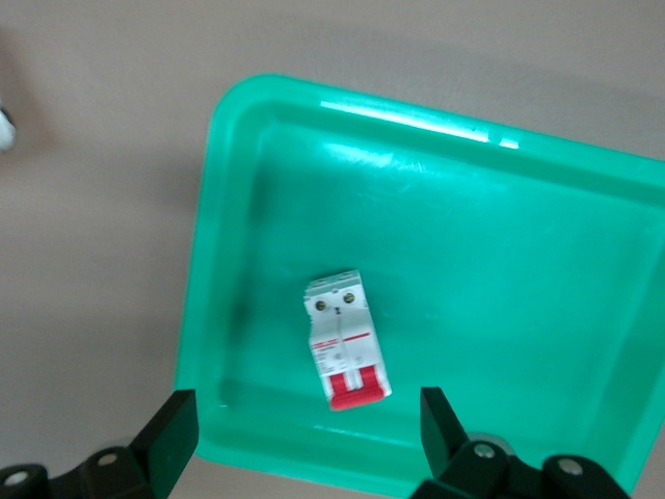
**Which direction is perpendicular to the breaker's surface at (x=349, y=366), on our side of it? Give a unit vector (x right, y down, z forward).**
(-0.06, 0.06, -1.00)

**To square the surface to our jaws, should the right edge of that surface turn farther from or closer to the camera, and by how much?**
turn it farther from the camera by 4 deg

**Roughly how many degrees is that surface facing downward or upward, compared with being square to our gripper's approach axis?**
upward by 3 deg

